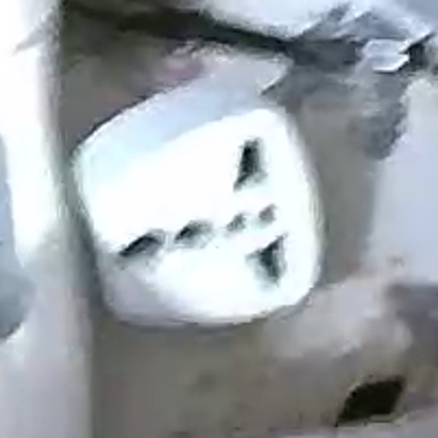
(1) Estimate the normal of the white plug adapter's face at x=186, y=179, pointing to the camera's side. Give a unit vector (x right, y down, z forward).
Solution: [0.22, 0.30, -0.93]
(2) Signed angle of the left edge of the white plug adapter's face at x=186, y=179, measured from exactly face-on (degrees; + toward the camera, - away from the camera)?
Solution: 12
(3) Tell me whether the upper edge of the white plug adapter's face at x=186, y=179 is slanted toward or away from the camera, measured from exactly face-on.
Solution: toward the camera
